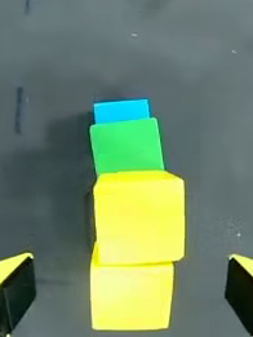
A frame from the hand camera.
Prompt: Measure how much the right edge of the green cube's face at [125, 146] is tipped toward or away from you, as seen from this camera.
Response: 2° away from me

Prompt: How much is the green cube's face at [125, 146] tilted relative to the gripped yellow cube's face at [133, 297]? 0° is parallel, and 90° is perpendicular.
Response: 0°

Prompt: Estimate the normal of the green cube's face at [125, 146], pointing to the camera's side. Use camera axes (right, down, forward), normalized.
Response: x=0.05, y=0.08, z=-1.00

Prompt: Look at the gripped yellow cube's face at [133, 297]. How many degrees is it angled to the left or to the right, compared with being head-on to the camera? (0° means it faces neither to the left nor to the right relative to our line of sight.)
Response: 5° to the right

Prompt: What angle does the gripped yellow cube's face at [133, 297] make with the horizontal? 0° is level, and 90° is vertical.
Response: 1°

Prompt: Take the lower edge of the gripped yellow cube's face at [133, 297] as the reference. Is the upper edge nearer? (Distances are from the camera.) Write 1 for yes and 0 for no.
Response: 1

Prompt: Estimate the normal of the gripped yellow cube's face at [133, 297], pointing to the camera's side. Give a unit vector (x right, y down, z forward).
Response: x=0.04, y=0.08, z=-1.00

